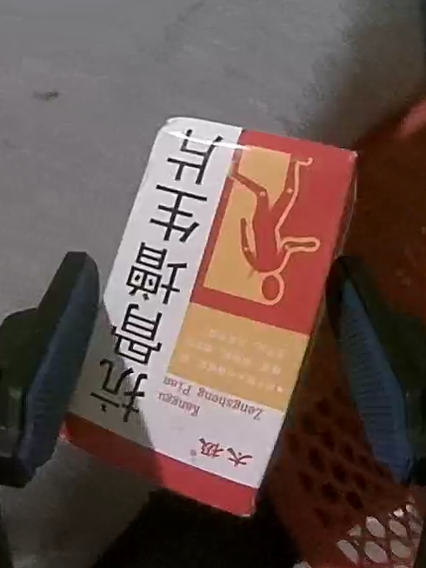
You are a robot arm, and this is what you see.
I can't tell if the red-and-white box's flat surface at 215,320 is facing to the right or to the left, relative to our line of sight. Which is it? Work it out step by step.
Normal (right, down, forward): (-0.23, -0.09, -0.97)
Result: Left.

